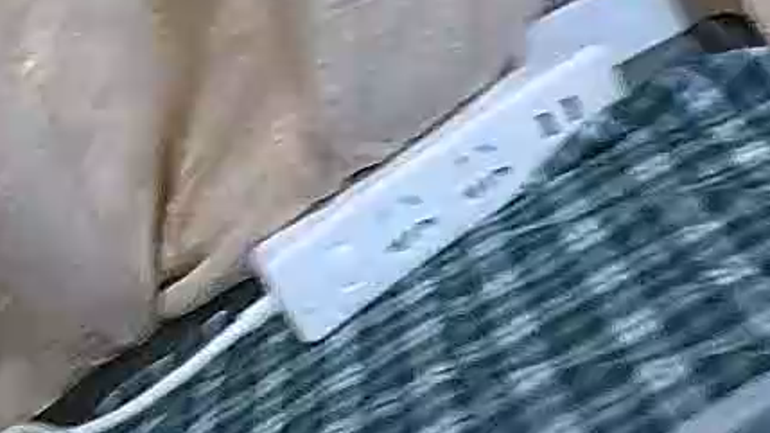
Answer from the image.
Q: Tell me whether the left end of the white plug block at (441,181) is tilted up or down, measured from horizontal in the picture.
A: Down.
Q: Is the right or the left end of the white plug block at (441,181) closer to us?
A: Left.
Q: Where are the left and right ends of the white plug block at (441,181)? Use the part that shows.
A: (279,309) and (611,62)
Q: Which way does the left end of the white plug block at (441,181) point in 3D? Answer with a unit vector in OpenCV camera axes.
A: x=-0.80, y=0.58, z=-0.12
